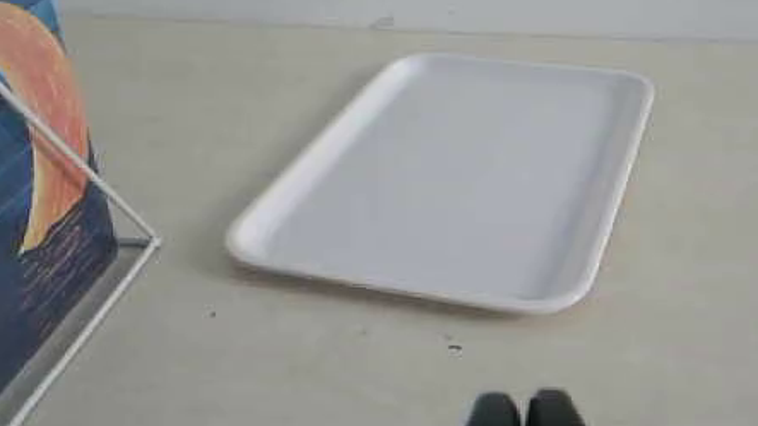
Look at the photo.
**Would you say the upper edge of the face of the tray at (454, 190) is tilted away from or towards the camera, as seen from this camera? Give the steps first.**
Normal (right, down, forward): x=-0.13, y=-0.82, z=-0.55
Result: Away from the camera.

